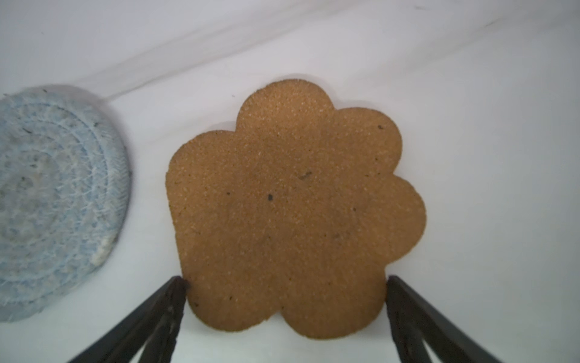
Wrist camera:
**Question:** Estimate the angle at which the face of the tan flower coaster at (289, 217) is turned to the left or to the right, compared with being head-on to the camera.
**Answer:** 0 deg

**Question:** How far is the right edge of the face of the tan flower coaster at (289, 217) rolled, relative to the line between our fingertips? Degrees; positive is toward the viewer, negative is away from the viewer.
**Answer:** 1

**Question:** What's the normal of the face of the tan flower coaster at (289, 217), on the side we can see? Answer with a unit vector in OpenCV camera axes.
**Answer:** [0.01, -0.07, -1.00]

